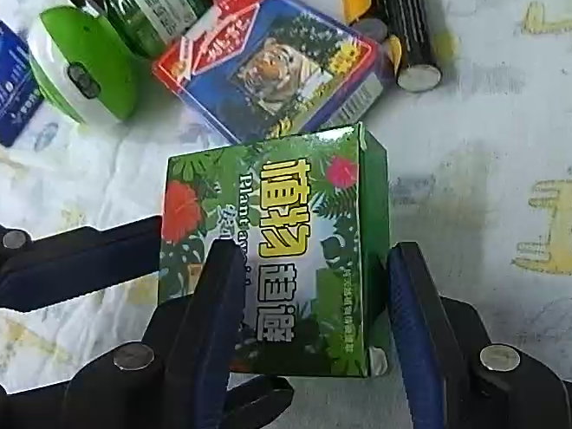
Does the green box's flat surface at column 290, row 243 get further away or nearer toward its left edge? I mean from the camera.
further away
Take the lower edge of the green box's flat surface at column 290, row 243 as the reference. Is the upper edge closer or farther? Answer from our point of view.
farther
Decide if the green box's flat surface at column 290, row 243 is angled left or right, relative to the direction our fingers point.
left
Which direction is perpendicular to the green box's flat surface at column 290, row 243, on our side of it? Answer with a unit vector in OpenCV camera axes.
[-0.47, -0.20, -0.86]
